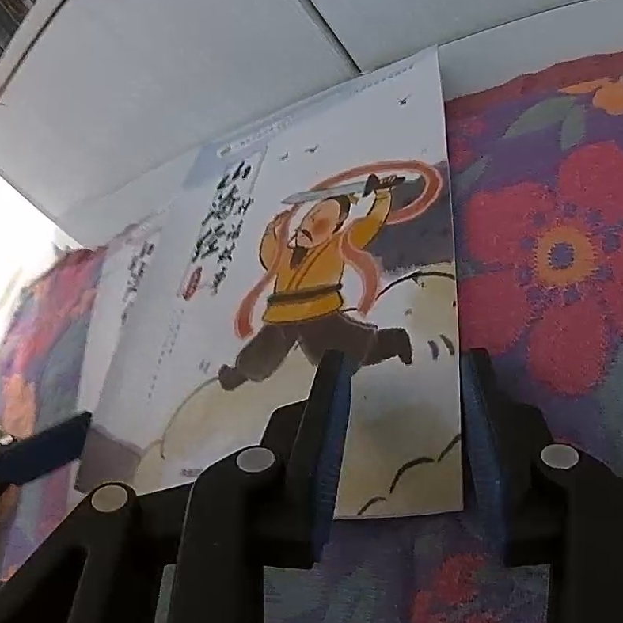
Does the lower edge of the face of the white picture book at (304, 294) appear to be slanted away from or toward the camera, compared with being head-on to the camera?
toward the camera
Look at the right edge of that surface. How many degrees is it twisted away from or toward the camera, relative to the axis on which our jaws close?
26° toward the camera
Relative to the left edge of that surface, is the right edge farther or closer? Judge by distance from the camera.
closer
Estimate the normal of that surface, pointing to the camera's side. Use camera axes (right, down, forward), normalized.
(-0.54, -0.52, -0.66)
